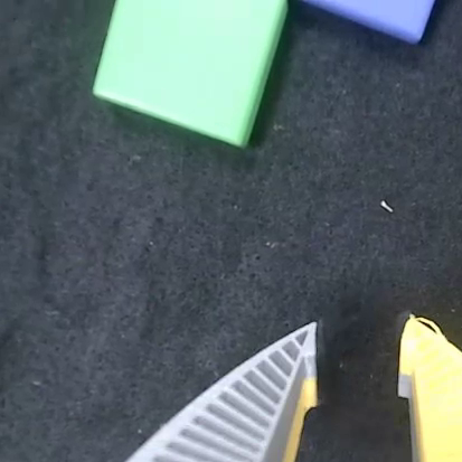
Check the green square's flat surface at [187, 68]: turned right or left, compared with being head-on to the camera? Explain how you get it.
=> Normal (right, down, forward): x=-0.16, y=0.08, z=-0.98
Result: Left
